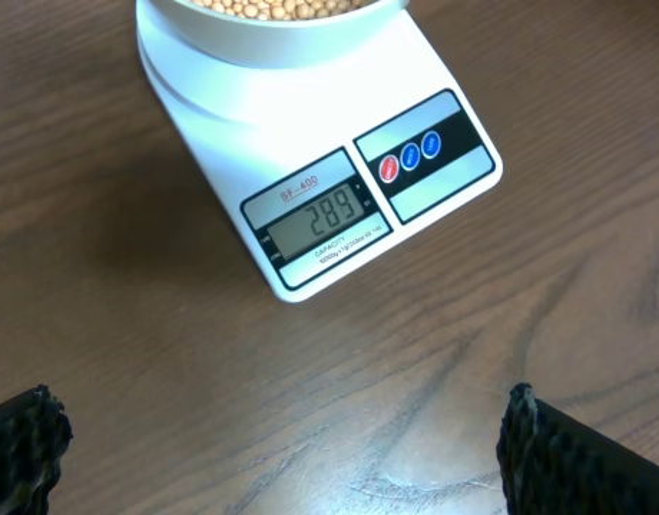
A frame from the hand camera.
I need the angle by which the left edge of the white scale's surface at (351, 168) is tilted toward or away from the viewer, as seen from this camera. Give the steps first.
Normal (right, down, forward): x=0.20, y=-0.08, z=-0.98
Result: 15 degrees toward the viewer
